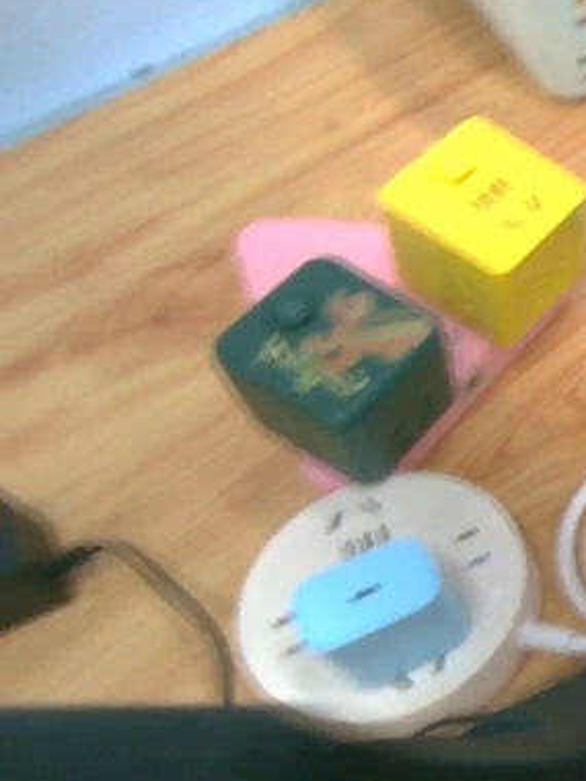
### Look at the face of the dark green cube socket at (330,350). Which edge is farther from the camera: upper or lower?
The upper edge

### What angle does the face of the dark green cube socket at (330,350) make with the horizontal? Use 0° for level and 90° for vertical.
12 degrees

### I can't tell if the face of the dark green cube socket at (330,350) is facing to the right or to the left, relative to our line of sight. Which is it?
To the left

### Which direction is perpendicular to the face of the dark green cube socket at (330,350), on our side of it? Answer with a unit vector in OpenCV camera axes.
x=-0.23, y=-0.45, z=-0.86

